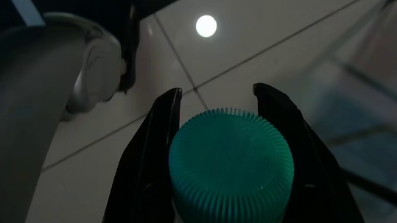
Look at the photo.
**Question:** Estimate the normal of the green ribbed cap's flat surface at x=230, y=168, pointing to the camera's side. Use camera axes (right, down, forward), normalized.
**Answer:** (-0.05, -0.64, -0.76)

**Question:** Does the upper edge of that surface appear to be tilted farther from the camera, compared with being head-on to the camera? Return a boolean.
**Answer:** true

